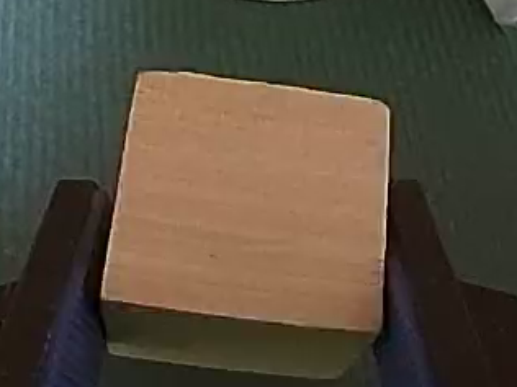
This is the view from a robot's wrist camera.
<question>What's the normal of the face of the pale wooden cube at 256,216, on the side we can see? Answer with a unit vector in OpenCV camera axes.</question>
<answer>(0.06, -0.42, -0.91)</answer>
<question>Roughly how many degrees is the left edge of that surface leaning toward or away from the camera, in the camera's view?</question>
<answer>4° toward</answer>
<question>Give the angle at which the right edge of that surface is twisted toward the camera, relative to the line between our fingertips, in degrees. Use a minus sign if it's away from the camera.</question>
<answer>-2</answer>
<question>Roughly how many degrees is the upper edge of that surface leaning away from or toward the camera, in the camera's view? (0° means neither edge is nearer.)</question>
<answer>23° away</answer>
